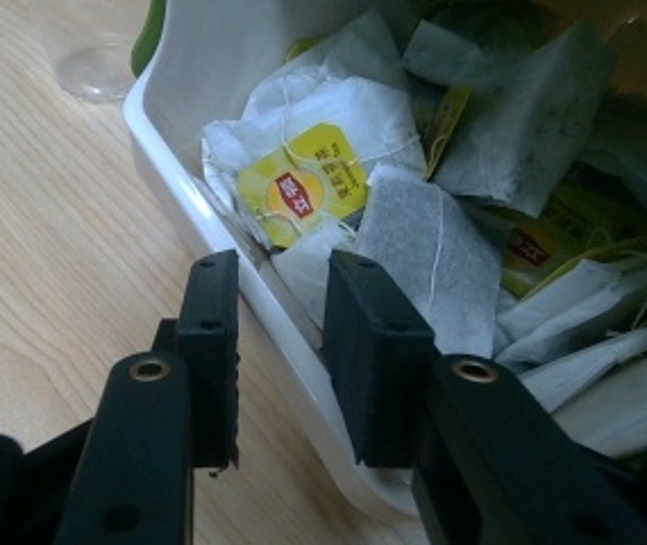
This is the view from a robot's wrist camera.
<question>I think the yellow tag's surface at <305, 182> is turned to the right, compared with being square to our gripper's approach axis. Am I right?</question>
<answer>Nope</answer>
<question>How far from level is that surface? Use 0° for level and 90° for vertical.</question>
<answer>35°</answer>
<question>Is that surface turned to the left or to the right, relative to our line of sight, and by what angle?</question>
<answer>0°</answer>
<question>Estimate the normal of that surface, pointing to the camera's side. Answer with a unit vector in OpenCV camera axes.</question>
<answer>[0.03, -0.02, -1.00]</answer>
